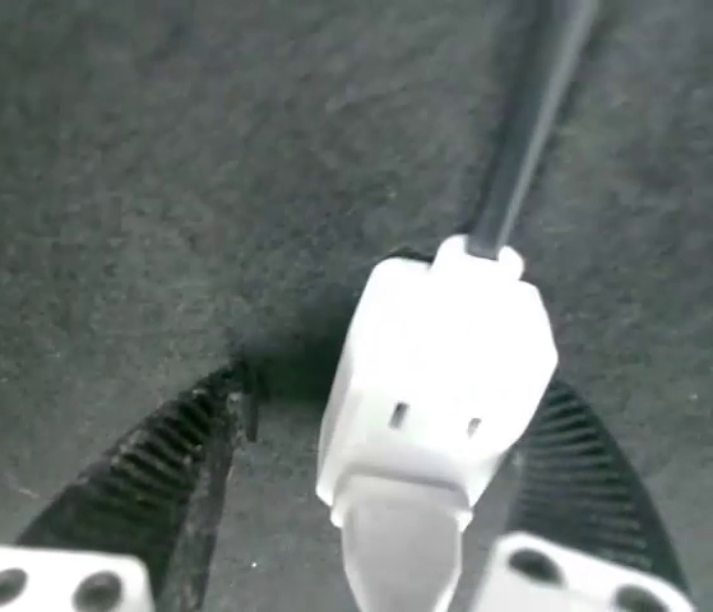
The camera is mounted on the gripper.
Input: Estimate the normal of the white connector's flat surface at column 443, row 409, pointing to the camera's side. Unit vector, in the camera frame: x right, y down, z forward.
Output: (0.02, 0.43, -0.90)
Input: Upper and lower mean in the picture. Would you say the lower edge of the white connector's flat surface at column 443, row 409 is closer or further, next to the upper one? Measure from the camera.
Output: Further.
